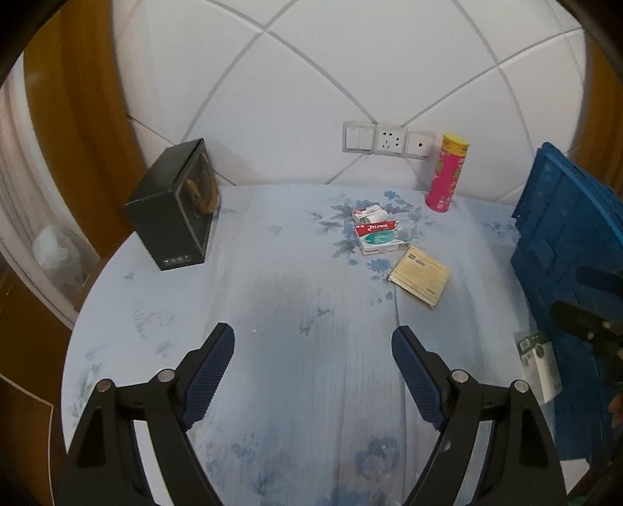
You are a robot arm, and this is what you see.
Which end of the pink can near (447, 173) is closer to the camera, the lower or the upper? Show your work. Ends: lower (434, 210); upper (457, 135)
Axis, upper to lower (right, down, forward): x=0.01, y=0.68, z=0.73
Result: upper
